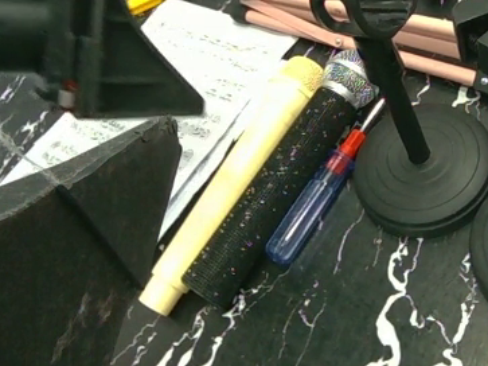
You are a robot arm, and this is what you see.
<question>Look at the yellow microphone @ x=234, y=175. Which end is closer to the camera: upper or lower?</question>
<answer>lower</answer>
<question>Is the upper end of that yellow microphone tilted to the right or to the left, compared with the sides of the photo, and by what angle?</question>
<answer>right by 34 degrees</answer>
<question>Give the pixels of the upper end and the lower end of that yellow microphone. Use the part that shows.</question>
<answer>x=311, y=60 and x=147, y=306</answer>
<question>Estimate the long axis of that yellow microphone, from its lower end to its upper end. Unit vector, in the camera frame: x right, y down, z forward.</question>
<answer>[0.53, -0.83, 0.17]</answer>
